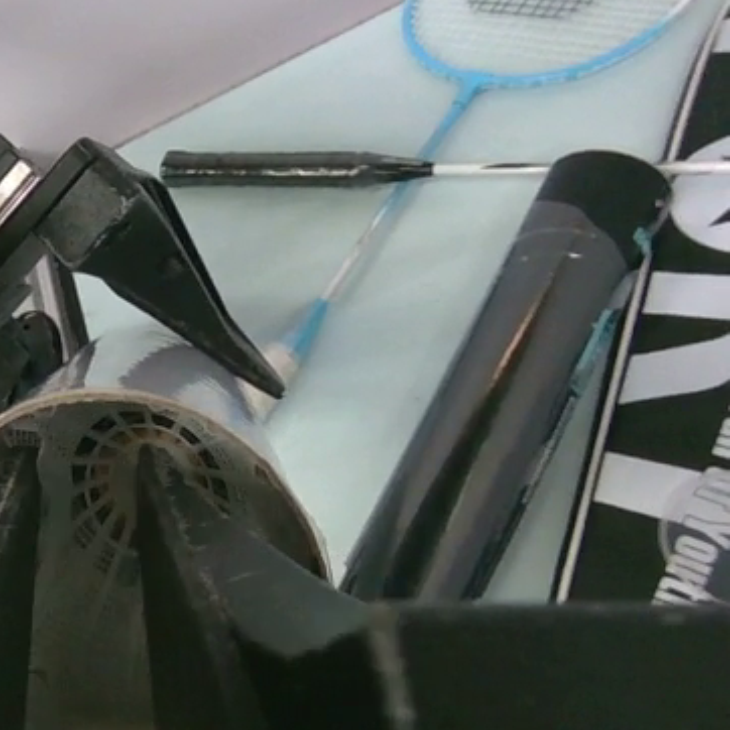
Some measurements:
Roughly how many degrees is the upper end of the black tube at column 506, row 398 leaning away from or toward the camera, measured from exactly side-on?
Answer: away from the camera by 23 degrees
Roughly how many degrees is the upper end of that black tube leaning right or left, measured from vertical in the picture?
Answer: right by 26 degrees
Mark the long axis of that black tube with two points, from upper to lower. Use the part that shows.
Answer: column 626, row 155 and column 396, row 617
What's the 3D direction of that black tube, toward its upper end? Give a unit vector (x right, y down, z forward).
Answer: (0.43, -0.84, 0.33)
